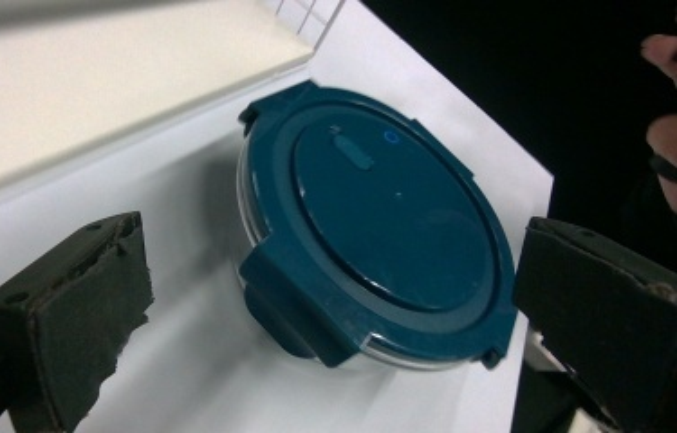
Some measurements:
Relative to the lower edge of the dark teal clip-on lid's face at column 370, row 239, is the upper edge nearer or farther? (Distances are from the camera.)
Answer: farther
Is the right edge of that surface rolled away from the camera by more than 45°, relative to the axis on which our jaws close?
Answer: nope
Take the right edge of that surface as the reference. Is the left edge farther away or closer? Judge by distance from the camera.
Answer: closer
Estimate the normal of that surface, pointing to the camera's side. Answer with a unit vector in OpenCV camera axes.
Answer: [0.49, -0.54, -0.68]
